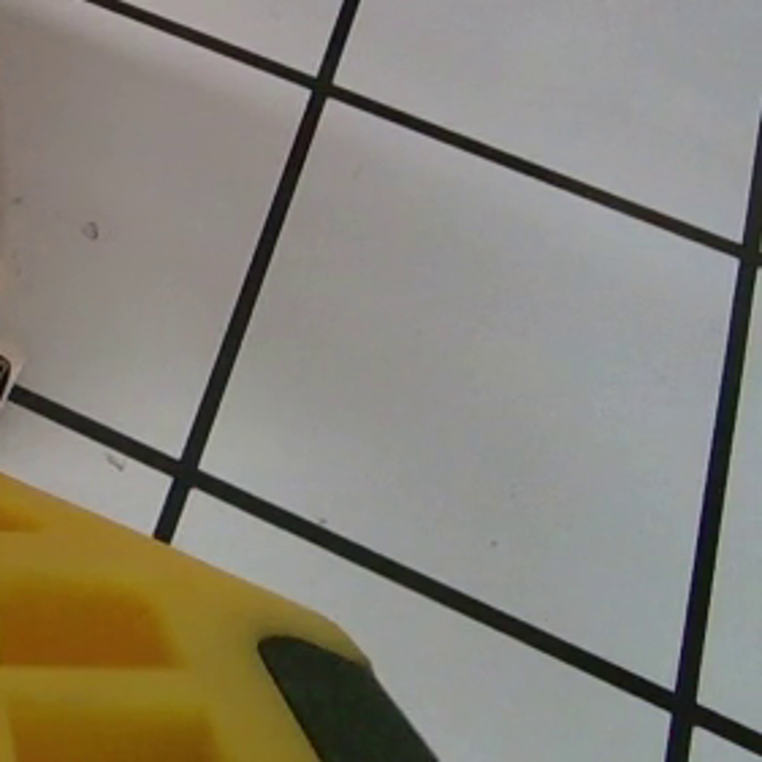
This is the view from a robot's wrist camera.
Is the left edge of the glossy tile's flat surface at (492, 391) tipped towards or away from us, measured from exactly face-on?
towards us
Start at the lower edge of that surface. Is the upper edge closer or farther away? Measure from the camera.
farther away
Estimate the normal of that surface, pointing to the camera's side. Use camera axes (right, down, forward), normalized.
[0.38, -0.23, -0.90]
